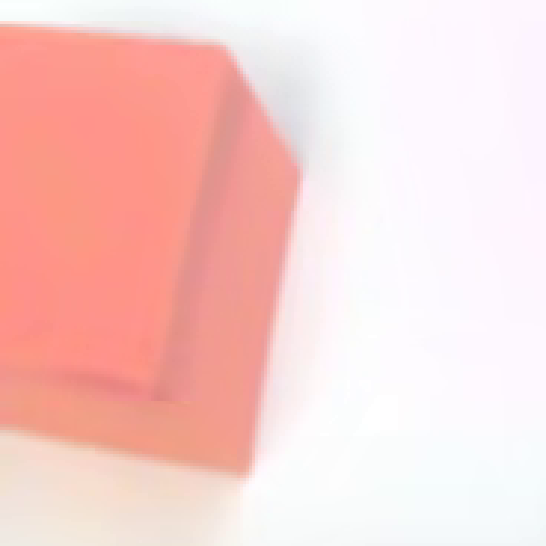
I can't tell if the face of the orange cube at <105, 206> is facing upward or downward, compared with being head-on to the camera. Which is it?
up
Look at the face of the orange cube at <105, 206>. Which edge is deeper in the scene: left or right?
left
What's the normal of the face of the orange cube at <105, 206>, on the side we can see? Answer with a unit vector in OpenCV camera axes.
[-0.25, -0.33, -0.91]
